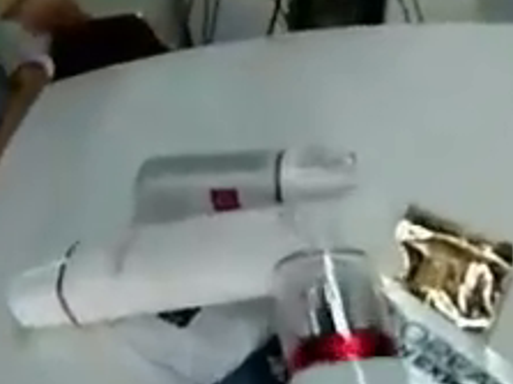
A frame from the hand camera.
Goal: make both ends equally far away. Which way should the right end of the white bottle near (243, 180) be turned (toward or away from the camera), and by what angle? Turn it 14 deg away from the camera.
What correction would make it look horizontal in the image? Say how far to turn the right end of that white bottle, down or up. Turn it 6 deg down.
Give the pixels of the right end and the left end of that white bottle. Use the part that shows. (356, 170) and (132, 193)
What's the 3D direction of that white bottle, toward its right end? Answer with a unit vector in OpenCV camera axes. [0.98, -0.09, -0.20]
